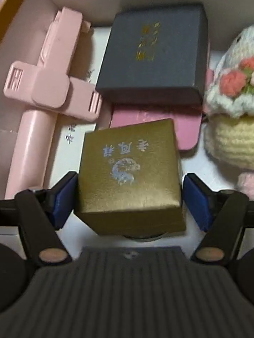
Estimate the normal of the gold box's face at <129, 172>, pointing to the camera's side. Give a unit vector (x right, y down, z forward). x=-0.28, y=-0.44, z=-0.86
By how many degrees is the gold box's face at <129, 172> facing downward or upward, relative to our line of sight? up by 26 deg
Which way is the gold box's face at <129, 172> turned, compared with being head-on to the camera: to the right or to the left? left
